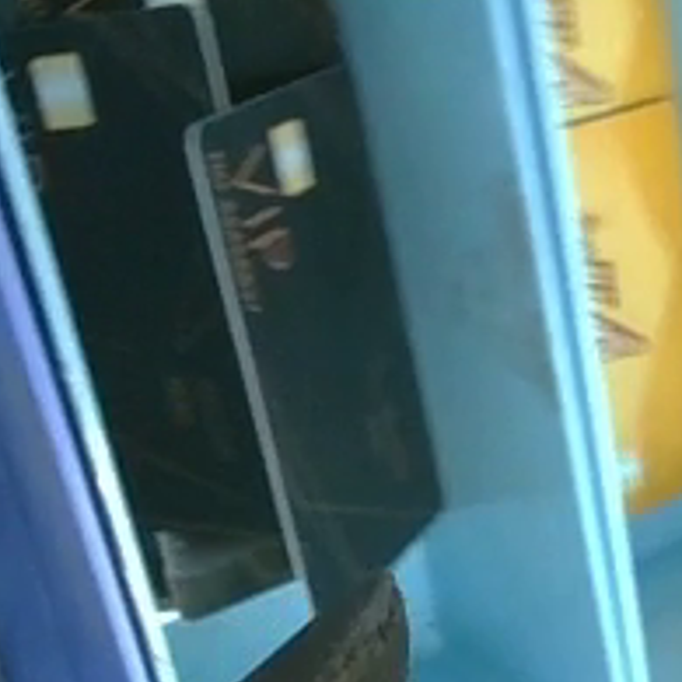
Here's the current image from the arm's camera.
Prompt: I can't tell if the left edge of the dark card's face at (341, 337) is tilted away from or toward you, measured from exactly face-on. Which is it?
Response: Toward

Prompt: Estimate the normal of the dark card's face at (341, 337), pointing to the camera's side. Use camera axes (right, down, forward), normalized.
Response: (0.74, 0.06, -0.67)

